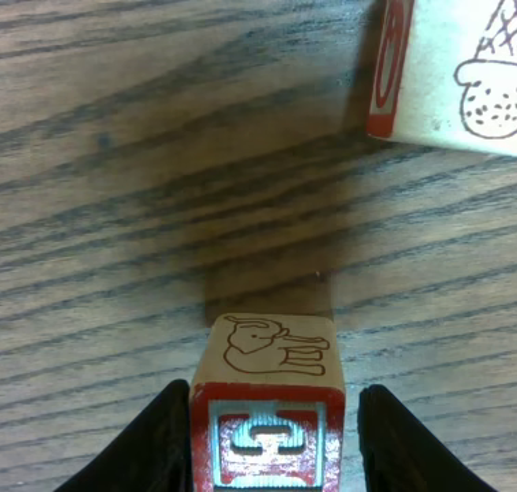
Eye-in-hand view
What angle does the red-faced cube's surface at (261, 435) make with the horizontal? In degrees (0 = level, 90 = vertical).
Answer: 9°
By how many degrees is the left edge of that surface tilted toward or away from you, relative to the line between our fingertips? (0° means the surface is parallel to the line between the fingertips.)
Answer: Toward me by 3°
